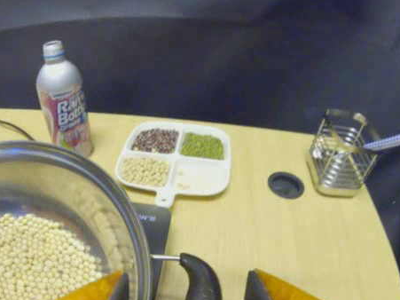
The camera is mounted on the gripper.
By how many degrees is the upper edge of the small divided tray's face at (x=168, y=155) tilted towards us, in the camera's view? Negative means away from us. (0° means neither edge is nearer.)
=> -50
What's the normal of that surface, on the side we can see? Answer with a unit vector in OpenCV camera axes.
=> [0.04, -0.78, -0.62]
